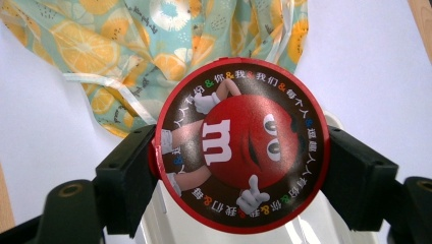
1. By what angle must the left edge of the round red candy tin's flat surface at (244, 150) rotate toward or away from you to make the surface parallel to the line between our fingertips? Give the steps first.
Normal (right, down, forward): (0.00, -0.03, -1.00)
Line between the fingertips: (1.00, 0.01, 0.01)
Result: Turn it 1° toward me.
